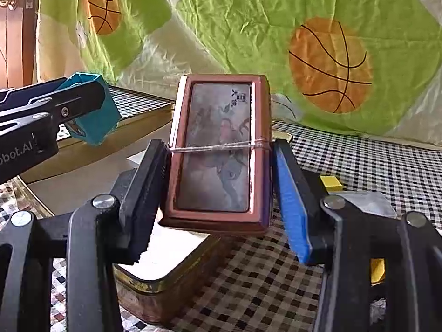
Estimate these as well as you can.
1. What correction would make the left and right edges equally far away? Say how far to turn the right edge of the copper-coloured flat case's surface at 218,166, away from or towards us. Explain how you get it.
Normal (right, down, forward): x=-0.07, y=-0.37, z=-0.93
Result: turn it away from us by 5°
